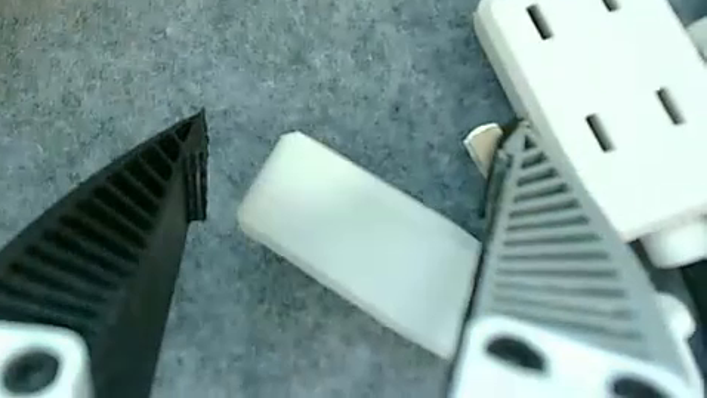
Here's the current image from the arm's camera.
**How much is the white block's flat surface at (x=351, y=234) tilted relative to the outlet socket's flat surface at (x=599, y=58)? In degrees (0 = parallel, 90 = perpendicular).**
5°.

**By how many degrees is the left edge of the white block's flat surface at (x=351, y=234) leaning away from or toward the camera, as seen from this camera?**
Away by 4°.

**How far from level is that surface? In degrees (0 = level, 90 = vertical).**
3°.

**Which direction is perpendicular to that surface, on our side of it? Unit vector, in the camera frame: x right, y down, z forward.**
[-0.06, 0.00, -1.00]

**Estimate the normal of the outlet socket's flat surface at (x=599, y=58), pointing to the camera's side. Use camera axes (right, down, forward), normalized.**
[-0.12, 0.06, -0.99]

